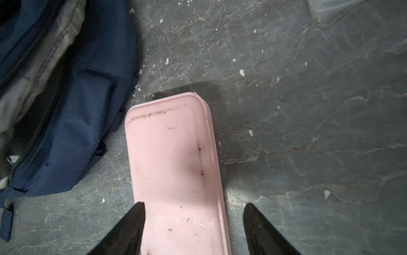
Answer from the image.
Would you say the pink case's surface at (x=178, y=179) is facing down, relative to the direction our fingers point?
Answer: no
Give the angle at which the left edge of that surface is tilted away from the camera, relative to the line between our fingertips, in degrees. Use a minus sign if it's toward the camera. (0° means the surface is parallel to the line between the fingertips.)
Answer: 16
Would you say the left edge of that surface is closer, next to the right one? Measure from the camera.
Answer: no
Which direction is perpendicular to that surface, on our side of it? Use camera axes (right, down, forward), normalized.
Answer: (-0.21, 0.02, -0.98)
